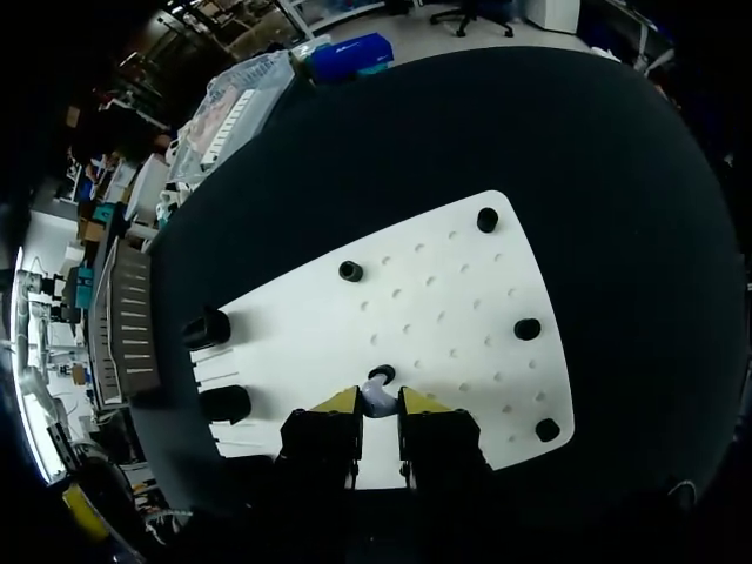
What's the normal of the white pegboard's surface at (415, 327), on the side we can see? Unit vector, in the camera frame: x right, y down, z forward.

[-0.32, -0.14, -0.94]

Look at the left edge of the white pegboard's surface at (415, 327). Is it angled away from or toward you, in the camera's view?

Away

